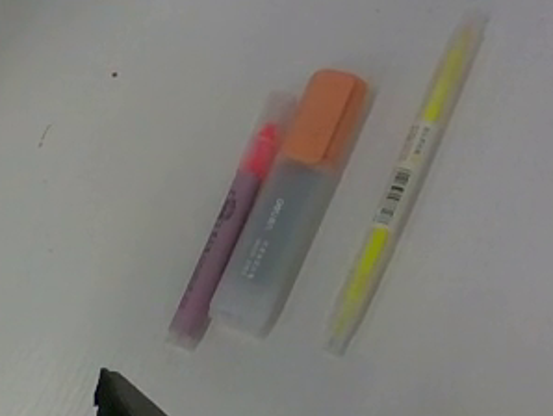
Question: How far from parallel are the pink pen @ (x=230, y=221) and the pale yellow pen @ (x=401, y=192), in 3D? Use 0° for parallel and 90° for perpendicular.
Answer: 1°

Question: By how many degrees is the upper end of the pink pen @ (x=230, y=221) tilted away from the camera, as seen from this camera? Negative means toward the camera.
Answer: 18

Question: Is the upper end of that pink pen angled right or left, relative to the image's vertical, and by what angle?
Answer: Right by 23°

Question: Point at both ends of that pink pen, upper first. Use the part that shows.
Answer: (x=285, y=92) and (x=179, y=342)

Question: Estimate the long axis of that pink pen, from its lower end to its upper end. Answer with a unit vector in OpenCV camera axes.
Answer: x=0.34, y=-0.88, z=0.33

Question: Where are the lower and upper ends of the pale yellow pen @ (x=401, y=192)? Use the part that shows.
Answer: (x=333, y=351) and (x=478, y=11)

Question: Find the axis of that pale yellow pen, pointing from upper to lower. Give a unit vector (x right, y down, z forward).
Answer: x=-0.36, y=0.88, z=-0.32

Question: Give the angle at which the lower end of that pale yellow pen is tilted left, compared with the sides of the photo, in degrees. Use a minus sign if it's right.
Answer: 23

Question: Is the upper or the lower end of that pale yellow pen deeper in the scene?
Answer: Upper

